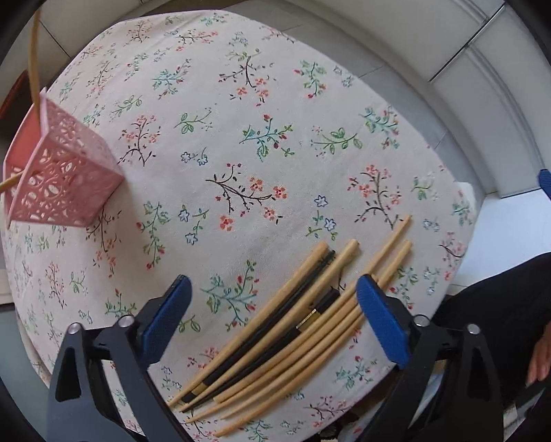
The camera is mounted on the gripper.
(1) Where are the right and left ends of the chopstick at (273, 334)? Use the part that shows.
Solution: (356, 240) and (179, 411)
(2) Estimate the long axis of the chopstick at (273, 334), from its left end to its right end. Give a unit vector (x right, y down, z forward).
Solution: x=0.67, y=-0.73, z=0.13
